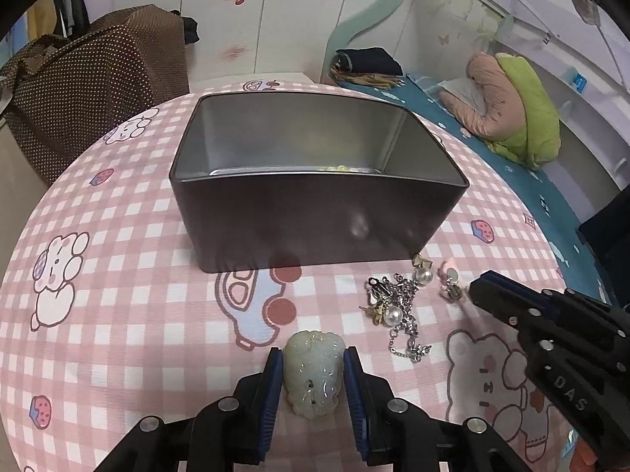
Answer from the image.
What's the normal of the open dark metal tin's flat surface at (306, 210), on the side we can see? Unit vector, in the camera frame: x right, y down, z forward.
x=0.17, y=0.78, z=-0.60
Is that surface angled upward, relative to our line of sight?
no
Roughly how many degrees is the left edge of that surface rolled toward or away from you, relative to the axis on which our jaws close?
toward me by 10 deg
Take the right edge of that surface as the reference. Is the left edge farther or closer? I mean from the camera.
closer
